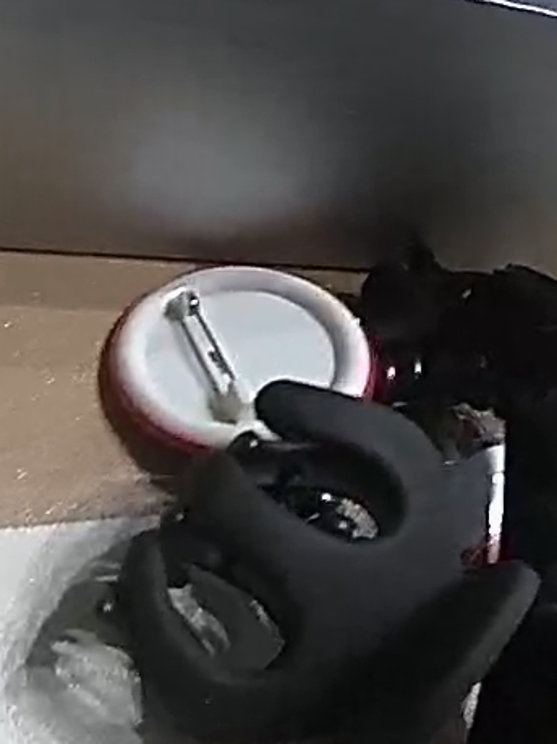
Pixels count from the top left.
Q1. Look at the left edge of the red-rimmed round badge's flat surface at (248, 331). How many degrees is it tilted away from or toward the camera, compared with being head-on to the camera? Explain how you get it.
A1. Normal (right, down, forward): [0.11, -0.63, -0.77]
Result: Toward the camera by 7°

